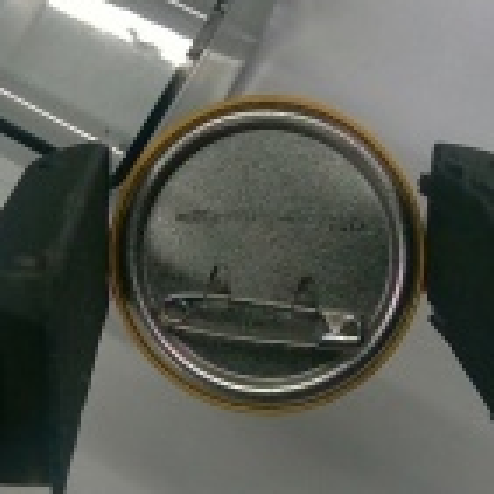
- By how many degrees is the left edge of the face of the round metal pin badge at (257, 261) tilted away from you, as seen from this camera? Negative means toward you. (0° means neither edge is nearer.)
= 2
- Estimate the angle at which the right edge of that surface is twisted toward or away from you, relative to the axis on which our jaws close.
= Toward by 6°
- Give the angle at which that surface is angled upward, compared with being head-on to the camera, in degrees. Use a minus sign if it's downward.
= 1
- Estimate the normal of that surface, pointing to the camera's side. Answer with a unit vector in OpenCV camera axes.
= x=-0.05, y=-0.04, z=-1.00
